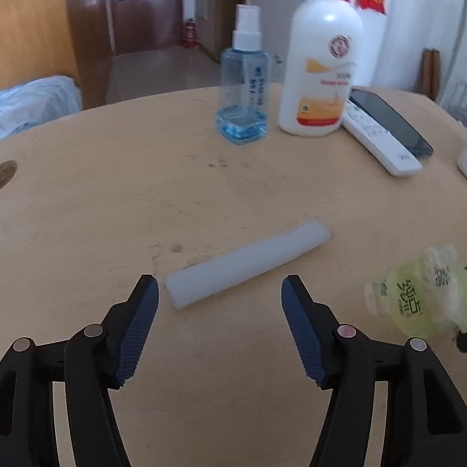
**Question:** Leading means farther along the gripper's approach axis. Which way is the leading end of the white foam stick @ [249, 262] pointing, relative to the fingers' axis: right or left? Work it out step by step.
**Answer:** Ends: right [327, 226]; left [168, 294]
Axis, left to right (right, down, forward): (0.89, -0.34, 0.29)
Fingers: (-0.06, -0.34, 0.94)
Result: right

